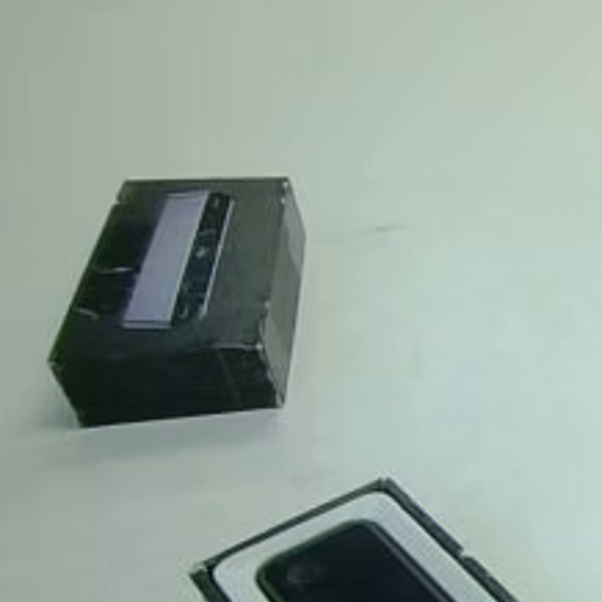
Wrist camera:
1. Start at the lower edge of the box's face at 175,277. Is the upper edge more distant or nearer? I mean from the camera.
More distant.
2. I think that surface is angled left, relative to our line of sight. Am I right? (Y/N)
Y
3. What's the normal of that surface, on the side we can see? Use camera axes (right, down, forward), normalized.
(-0.21, -0.81, -0.55)
